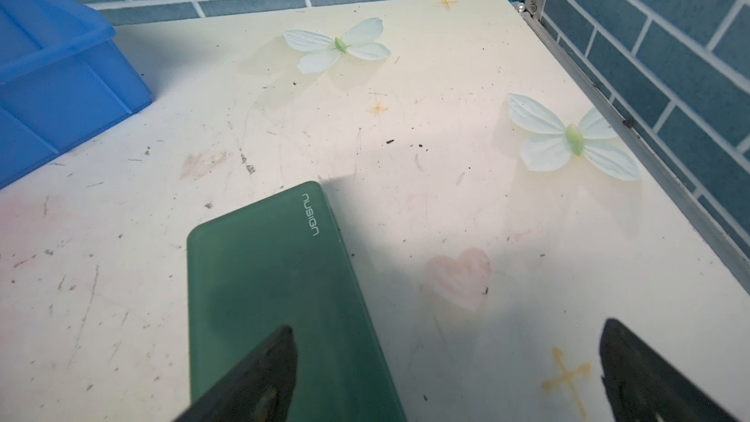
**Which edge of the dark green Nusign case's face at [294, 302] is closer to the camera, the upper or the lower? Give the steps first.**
Normal (right, down, forward): x=-0.15, y=-0.50, z=-0.85
Result: the lower edge

